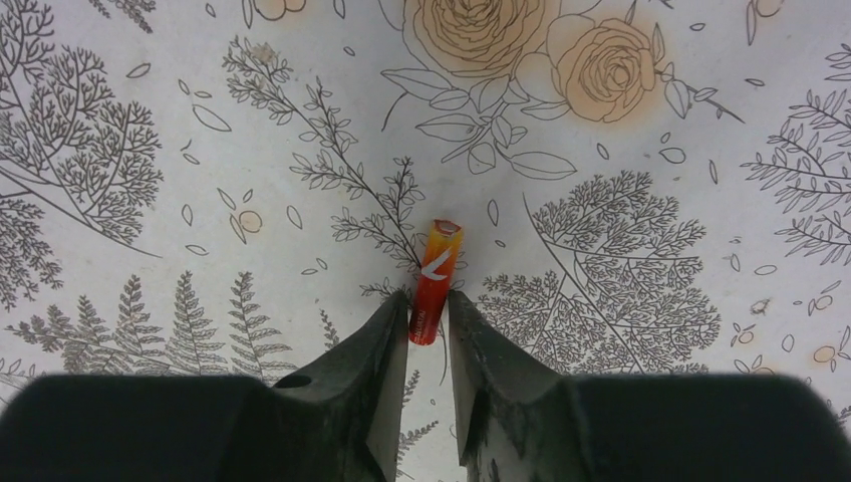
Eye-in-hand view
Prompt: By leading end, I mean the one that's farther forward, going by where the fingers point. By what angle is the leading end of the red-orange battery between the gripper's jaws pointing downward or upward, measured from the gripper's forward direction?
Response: 67° up

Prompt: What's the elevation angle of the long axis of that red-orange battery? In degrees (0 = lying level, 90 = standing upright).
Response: 2°

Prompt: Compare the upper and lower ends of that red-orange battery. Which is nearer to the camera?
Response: Upper

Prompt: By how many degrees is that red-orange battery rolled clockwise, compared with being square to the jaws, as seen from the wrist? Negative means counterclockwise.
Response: 14

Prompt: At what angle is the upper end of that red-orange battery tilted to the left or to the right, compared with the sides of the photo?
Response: 14° right

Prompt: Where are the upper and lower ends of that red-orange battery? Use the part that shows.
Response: (449,221) and (418,344)

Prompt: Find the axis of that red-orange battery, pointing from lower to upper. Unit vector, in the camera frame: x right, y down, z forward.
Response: [0.20, -0.87, -0.44]

